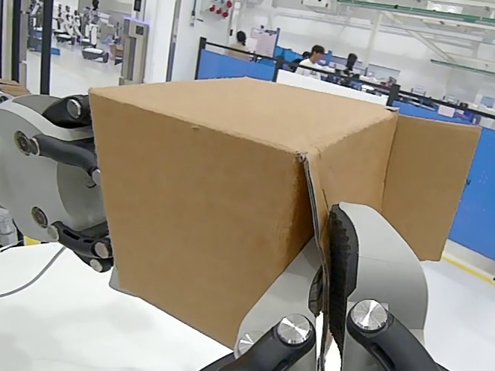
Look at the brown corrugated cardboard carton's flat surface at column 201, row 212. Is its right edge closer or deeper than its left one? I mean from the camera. Closer
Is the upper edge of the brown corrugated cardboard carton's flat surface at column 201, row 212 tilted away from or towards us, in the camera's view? Towards
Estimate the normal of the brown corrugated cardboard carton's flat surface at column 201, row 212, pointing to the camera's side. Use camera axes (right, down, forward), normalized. x=-0.58, y=0.26, z=-0.77
